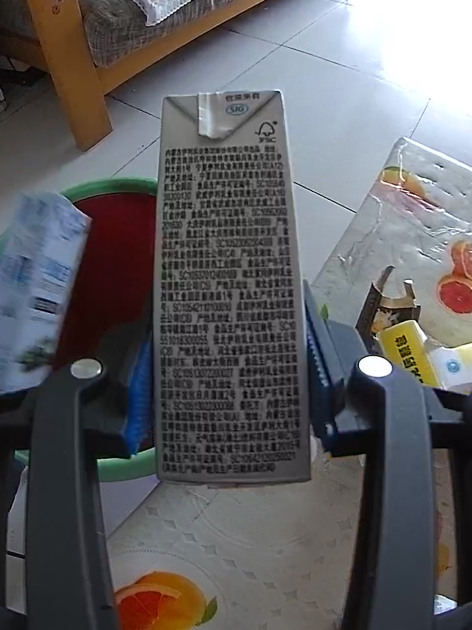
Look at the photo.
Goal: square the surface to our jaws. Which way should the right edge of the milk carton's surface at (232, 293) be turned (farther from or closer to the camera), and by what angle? Turn it farther from the camera by 3 degrees
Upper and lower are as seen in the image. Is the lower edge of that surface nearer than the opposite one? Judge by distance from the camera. Yes
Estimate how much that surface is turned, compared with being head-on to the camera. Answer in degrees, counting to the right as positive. -3
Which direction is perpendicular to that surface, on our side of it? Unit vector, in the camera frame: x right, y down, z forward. (-0.04, -0.13, -0.99)
